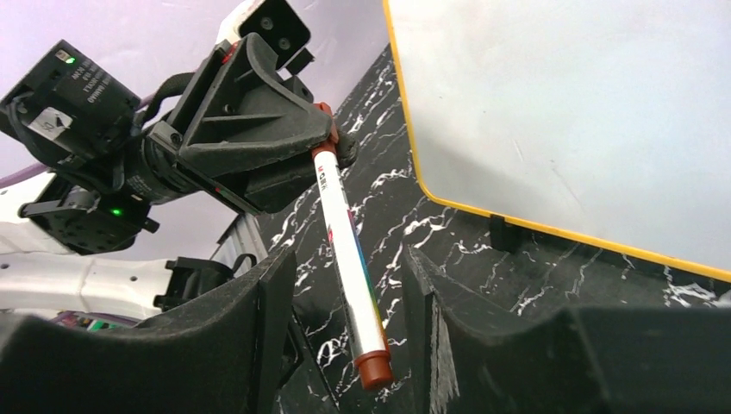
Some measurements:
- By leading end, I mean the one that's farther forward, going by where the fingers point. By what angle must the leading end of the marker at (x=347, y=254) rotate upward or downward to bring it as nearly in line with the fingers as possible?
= Turn it upward by 4°
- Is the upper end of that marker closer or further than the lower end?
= Further
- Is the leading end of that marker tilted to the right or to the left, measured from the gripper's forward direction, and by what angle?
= To the left by 12°
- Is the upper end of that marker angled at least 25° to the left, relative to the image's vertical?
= No
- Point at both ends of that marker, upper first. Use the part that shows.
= (x=316, y=127) and (x=380, y=388)
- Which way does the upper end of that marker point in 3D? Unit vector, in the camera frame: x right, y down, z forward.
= x=-0.22, y=-0.69, z=0.69
